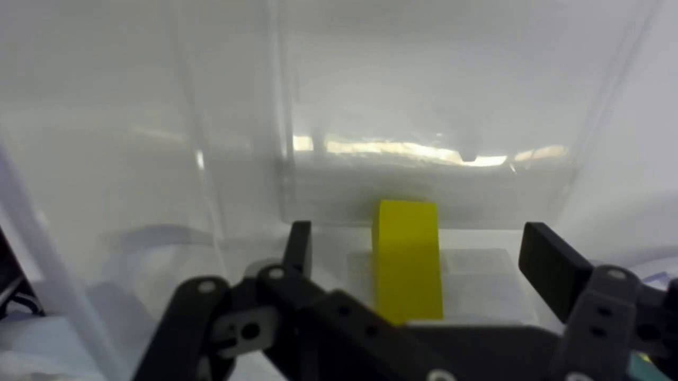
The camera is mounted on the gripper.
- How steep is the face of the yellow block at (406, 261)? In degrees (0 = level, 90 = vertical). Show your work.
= Normal (right, down, forward): x=0.06, y=-0.48, z=-0.88
Up: x=0.04, y=0.56, z=-0.83
Result: 63 degrees
